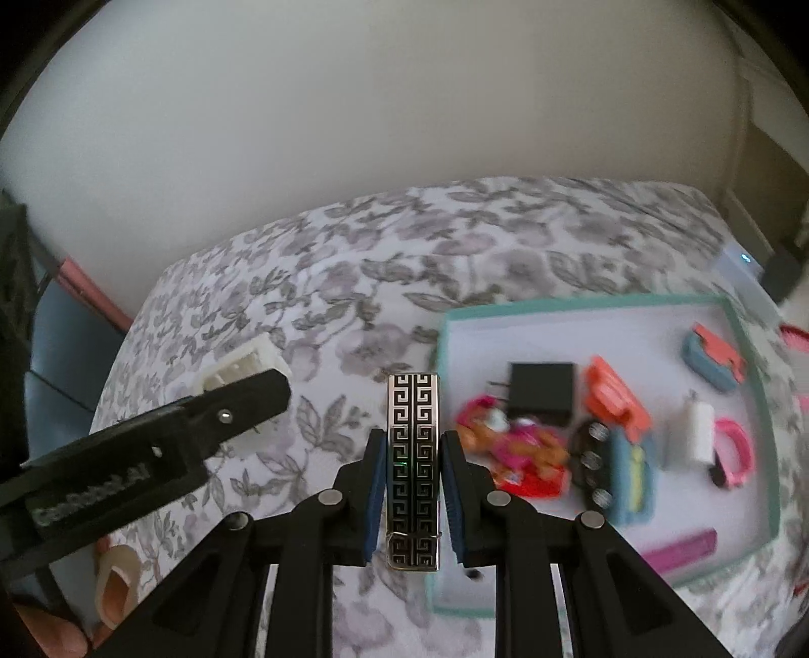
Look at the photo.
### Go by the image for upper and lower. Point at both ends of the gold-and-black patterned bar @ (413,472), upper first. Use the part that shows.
(417,373) and (408,570)

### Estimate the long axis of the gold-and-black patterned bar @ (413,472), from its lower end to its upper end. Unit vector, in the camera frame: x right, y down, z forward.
(0.06, -0.90, 0.43)

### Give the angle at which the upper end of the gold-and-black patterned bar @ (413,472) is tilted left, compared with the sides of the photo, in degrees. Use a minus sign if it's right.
-3

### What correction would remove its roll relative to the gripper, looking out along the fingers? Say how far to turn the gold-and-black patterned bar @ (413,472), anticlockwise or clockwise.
turn it 3° anticlockwise

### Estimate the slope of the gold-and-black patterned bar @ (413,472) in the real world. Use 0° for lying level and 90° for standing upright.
8°

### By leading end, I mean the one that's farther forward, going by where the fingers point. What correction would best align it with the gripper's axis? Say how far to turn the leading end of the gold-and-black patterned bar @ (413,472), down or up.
turn it 54° down

